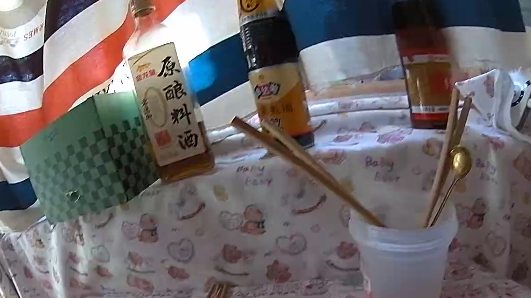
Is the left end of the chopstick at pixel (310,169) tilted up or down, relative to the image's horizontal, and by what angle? Up by 35 degrees
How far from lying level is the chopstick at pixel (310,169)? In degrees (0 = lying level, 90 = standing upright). 47 degrees
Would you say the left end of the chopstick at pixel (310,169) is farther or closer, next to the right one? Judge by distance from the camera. Closer
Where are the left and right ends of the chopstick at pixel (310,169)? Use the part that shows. (233,118) and (383,225)
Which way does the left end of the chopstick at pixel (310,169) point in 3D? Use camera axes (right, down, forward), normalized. (-0.82, -0.55, -0.15)
